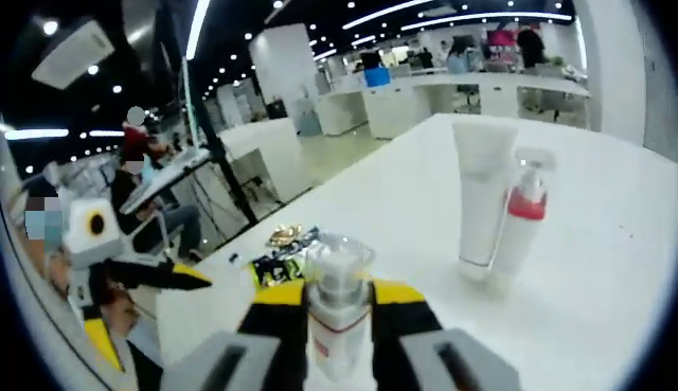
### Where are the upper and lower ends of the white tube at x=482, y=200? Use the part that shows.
x=483, y=121 and x=470, y=278

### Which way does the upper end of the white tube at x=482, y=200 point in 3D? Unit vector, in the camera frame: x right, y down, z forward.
x=-0.23, y=-0.88, z=-0.42

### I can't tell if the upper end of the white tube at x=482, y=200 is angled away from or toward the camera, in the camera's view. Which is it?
toward the camera

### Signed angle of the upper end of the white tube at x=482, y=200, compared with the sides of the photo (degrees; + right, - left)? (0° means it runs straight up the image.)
5

